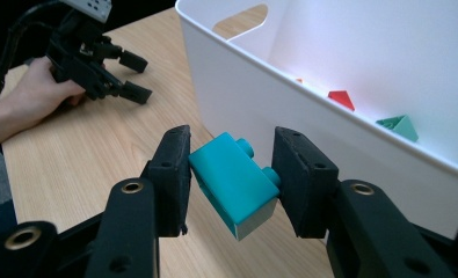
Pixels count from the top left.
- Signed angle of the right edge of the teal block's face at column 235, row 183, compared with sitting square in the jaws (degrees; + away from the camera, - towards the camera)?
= -5
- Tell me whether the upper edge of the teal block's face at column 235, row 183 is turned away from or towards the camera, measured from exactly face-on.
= Away.
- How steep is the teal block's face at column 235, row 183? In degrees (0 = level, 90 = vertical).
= 8°.
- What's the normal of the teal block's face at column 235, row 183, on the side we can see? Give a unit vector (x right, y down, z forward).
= x=-0.03, y=-0.54, z=-0.84
